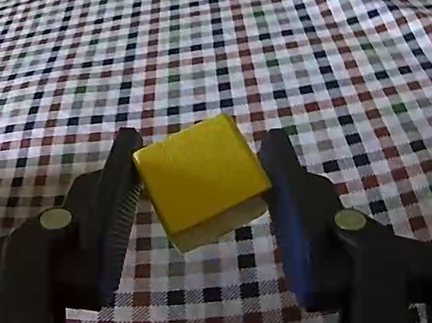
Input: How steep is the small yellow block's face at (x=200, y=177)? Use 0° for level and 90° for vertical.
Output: 16 degrees
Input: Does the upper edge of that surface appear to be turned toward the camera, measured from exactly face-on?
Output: no
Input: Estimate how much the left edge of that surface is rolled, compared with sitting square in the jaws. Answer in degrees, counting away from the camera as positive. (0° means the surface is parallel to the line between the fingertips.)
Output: 7
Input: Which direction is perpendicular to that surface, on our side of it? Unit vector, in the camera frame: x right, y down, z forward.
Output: x=-0.08, y=-0.33, z=-0.94
